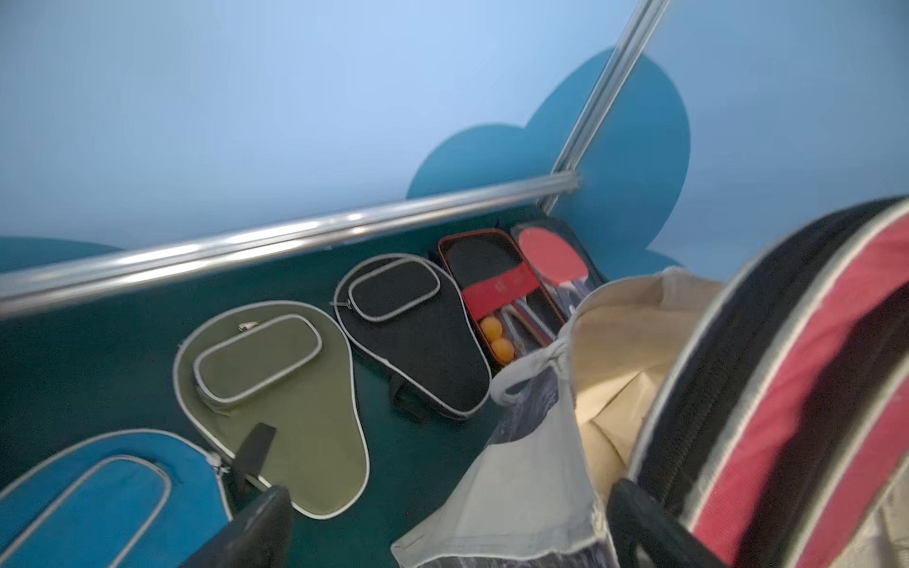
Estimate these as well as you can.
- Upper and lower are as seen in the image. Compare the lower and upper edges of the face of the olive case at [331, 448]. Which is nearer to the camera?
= Lower
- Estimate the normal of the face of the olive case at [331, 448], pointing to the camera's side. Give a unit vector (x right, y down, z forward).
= [0.30, -0.56, -0.77]
